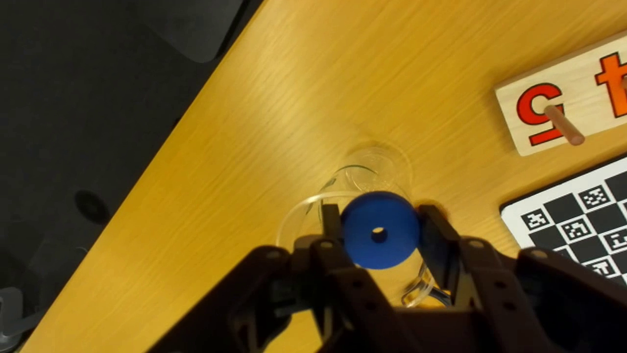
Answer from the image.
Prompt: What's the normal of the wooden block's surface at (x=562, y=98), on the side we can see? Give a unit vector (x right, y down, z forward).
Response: x=-0.26, y=0.46, z=-0.85

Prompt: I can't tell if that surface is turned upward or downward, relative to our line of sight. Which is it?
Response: downward

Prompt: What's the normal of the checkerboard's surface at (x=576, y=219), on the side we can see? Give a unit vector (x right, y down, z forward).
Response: x=-0.30, y=0.43, z=-0.85

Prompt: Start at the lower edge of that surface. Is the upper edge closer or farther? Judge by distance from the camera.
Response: closer

